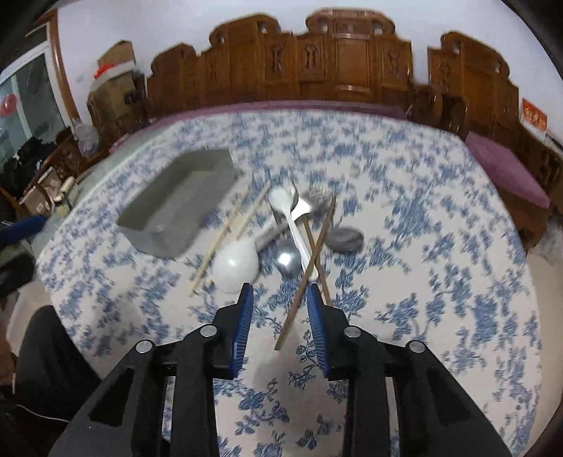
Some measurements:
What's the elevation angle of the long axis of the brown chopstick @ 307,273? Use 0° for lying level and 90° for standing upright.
2°
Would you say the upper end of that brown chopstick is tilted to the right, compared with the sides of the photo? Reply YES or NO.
YES
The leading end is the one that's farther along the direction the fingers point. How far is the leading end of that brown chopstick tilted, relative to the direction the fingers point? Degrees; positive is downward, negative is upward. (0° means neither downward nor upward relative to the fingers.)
-39
